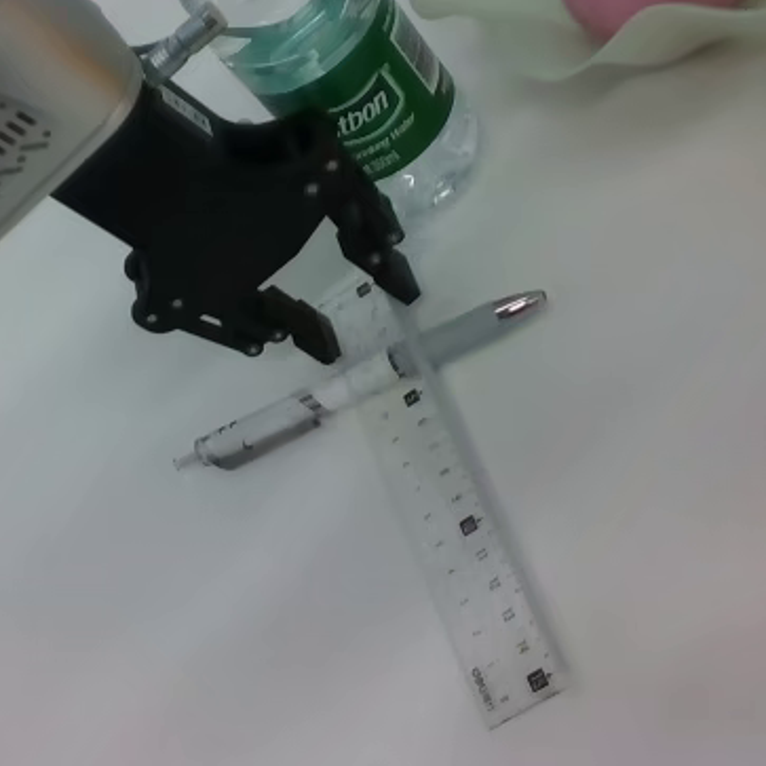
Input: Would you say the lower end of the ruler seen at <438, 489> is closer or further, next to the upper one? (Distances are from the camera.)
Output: Closer.
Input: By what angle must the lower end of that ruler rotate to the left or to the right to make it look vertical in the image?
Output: Turn it left by 20°.
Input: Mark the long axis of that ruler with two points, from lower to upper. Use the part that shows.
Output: <521, 717> and <363, 279>
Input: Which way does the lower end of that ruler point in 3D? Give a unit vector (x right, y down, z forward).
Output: [0.25, 0.72, -0.65]
